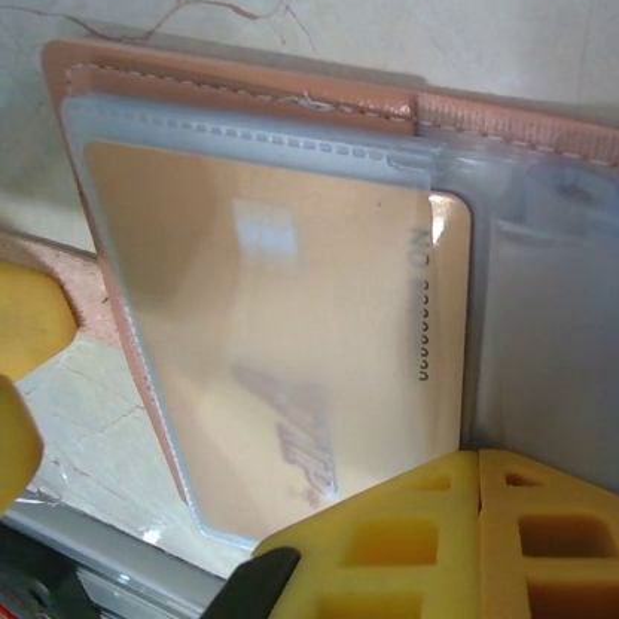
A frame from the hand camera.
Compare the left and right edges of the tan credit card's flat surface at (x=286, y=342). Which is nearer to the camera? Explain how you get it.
Normal (right, down, forward): [-0.51, 0.54, -0.67]
Result: right
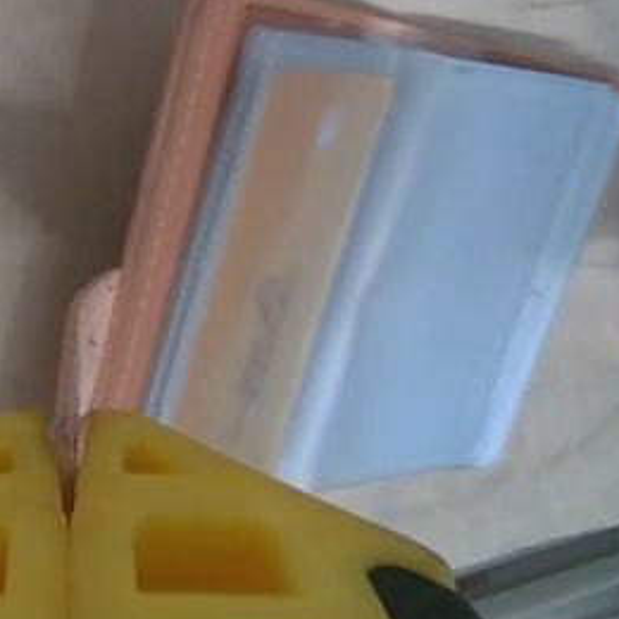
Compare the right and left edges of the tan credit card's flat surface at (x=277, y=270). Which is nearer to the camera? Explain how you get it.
Normal (right, down, forward): [0.64, 0.44, -0.62]
Result: left
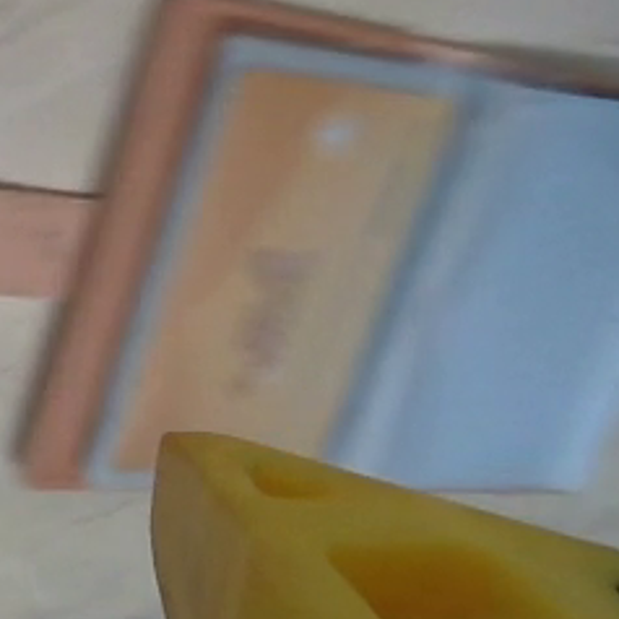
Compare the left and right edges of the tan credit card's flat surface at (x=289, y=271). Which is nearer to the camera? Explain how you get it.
Normal (right, down, forward): [0.57, 0.50, -0.66]
Result: left
